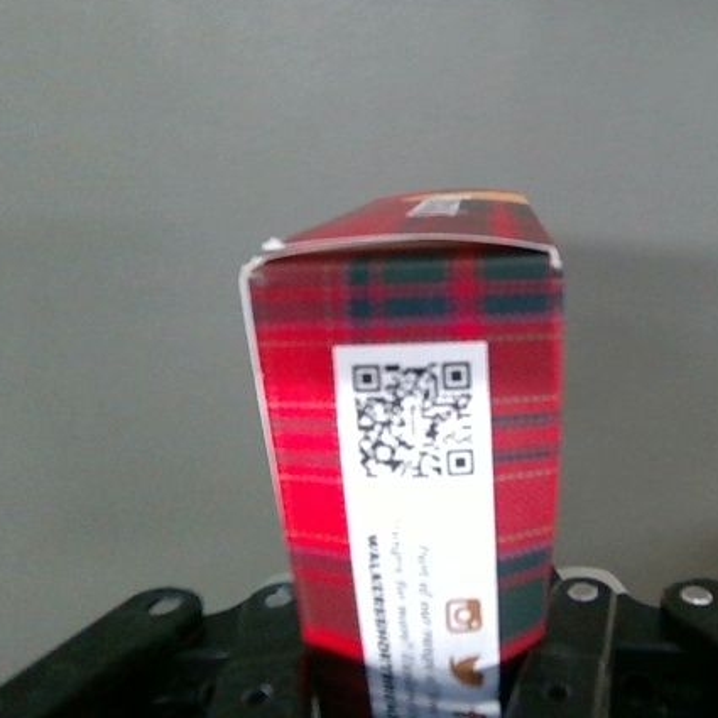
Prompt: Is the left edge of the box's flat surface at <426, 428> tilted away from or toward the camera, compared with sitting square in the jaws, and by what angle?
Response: 1° toward

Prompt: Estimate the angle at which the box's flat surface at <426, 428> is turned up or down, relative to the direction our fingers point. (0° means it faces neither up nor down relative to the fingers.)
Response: 6° down

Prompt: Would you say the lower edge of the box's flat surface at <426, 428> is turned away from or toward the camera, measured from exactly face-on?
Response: Away

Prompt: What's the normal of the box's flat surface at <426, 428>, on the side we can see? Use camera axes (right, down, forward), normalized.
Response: (-0.16, 0.32, -0.93)

